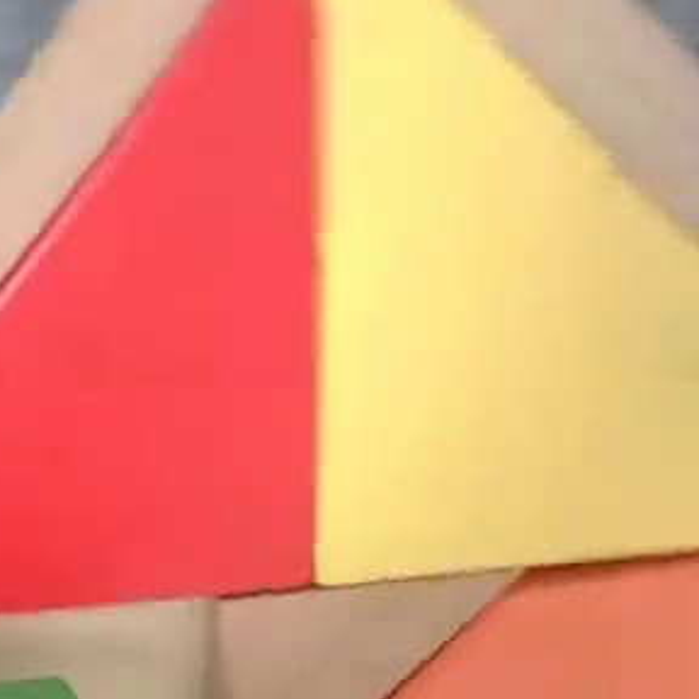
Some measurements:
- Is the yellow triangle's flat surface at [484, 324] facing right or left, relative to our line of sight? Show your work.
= Normal (right, down, forward): x=0.33, y=0.24, z=-0.91
Result: right
